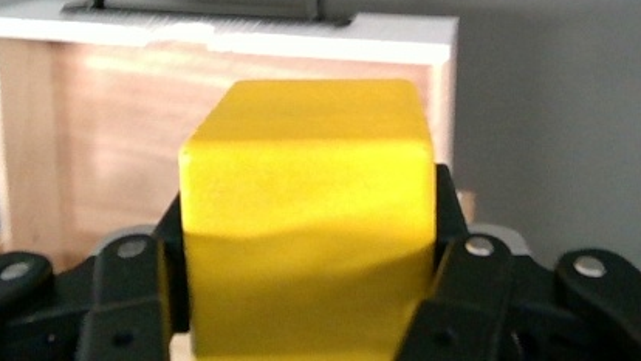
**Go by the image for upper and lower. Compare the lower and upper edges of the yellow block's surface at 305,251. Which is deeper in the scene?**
lower

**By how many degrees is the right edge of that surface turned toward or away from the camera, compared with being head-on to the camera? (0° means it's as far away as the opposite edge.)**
toward by 4 deg

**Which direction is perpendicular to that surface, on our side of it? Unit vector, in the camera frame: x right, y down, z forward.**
x=-0.03, y=0.39, z=-0.92

